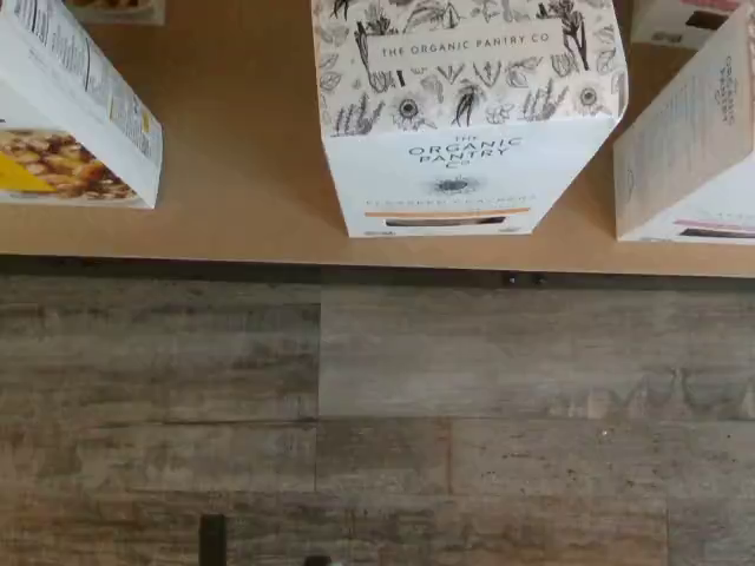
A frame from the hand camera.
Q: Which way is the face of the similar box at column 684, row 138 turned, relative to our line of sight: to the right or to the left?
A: Left.
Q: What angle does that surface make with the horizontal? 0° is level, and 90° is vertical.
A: 90°.
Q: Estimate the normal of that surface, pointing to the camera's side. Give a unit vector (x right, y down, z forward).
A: x=-1.00, y=0.01, z=0.03
